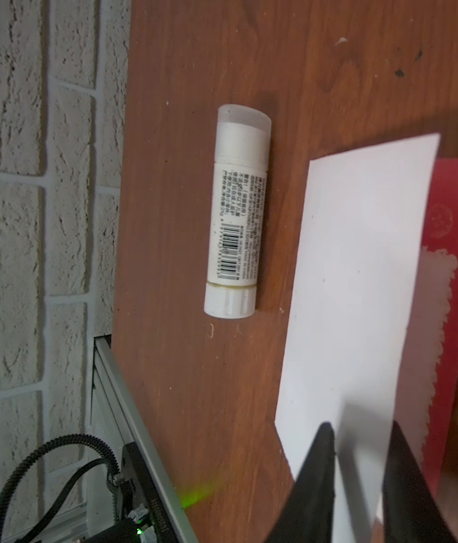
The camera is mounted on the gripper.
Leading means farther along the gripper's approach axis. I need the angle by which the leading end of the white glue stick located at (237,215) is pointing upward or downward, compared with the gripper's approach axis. 71 degrees upward.
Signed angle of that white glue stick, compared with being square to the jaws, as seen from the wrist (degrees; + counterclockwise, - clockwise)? -8
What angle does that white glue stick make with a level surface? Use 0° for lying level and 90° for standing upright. 1 degree.
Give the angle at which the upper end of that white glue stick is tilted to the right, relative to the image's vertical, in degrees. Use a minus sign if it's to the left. 4
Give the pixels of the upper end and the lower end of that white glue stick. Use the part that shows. (244,106) and (230,318)
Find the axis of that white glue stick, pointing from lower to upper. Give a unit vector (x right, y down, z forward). [0.06, -0.98, -0.19]
